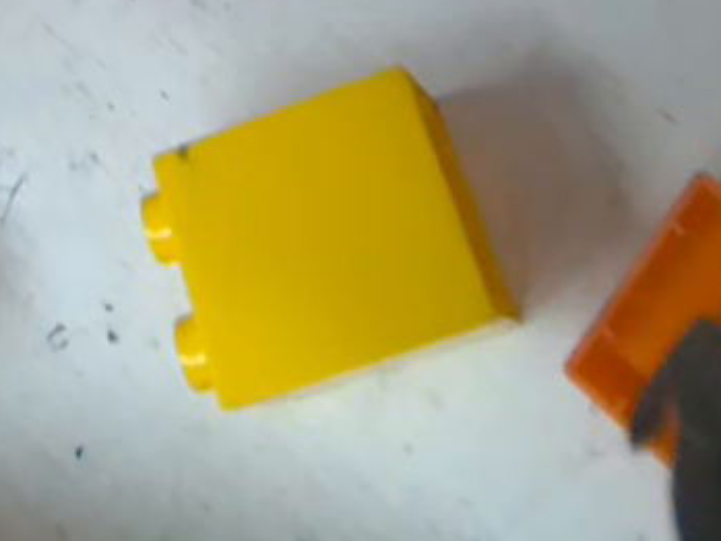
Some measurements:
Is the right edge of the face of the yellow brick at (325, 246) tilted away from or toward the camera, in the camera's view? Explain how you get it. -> Normal (right, down, forward): (-0.18, -0.04, -0.98)
Result: toward
